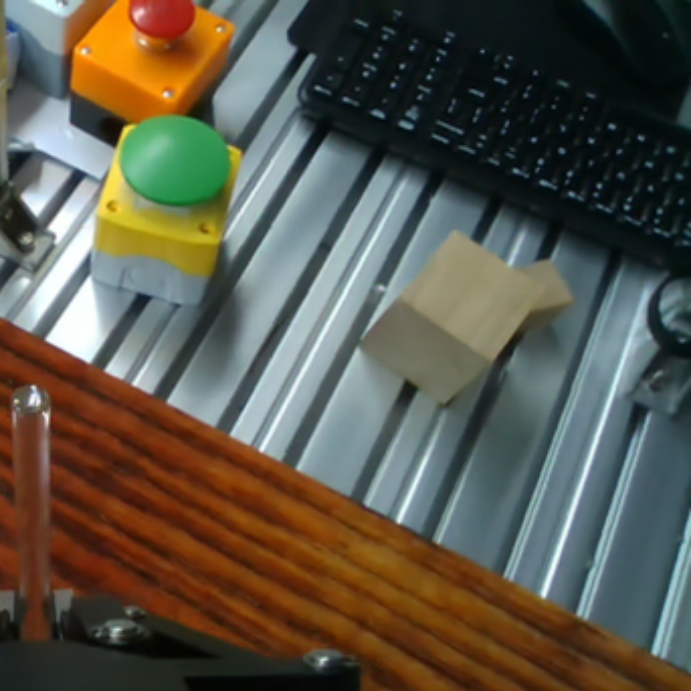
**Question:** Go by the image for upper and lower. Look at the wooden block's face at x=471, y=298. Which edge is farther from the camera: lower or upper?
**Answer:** the upper edge

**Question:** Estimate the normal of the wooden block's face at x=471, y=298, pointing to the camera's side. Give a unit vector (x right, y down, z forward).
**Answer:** x=0.30, y=-0.49, z=-0.82

